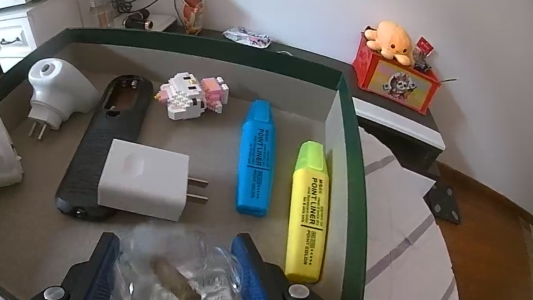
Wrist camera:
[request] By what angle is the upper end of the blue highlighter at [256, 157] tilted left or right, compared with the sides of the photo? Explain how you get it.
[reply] Ends: upper [259, 99]; lower [250, 215]
Result: right by 4°
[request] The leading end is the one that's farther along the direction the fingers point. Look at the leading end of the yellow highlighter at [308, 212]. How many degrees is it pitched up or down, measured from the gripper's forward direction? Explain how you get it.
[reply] Ends: upper [311, 141]; lower [300, 282]
Axis, lower to upper (right, down, forward): (0.11, -0.75, 0.65)
Fingers: (-0.32, -0.19, 0.93)
Result: up by 42°
